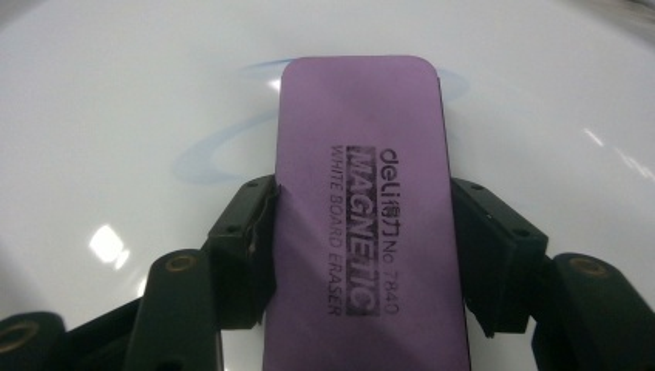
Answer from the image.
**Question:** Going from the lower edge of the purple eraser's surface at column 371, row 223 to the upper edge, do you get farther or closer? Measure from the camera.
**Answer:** farther

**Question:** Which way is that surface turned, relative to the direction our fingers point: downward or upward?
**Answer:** upward

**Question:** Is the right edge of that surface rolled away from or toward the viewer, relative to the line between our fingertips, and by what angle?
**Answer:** toward the viewer by 3 deg

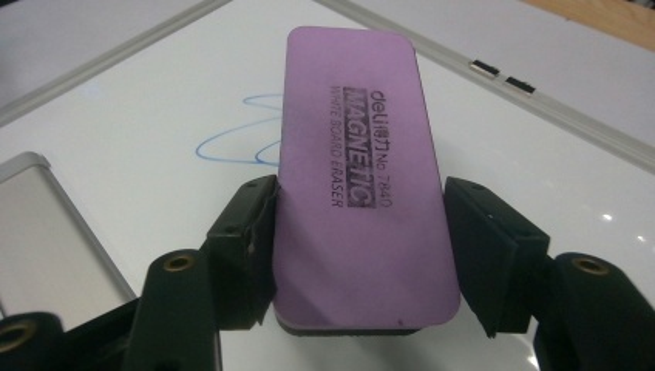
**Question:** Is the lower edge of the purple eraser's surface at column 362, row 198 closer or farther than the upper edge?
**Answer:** closer

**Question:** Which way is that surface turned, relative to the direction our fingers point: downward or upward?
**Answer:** upward

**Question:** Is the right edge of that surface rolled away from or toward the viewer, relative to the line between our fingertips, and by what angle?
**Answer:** away from the viewer by 2 deg

